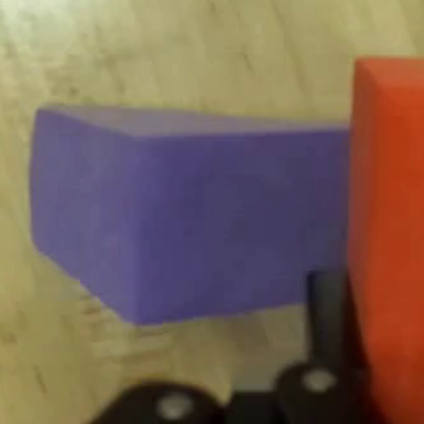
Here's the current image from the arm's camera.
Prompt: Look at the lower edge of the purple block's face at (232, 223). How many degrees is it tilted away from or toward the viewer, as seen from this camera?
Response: away from the viewer by 7°

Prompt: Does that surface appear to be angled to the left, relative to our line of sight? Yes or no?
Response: no

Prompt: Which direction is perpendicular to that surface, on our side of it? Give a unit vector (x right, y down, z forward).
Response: [0.35, 0.10, -0.93]

